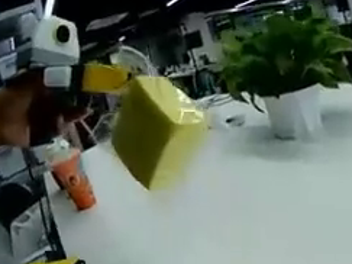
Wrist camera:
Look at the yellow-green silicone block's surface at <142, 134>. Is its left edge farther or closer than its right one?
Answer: Farther.
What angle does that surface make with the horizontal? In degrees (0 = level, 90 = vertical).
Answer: 78°.
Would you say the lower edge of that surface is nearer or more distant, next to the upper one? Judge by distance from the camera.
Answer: More distant.
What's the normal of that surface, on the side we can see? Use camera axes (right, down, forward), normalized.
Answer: (-0.66, 0.18, -0.73)
